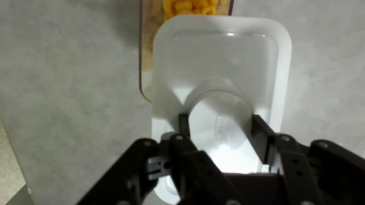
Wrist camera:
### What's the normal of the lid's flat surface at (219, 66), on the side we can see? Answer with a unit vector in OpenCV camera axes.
(0.04, 0.22, -0.97)

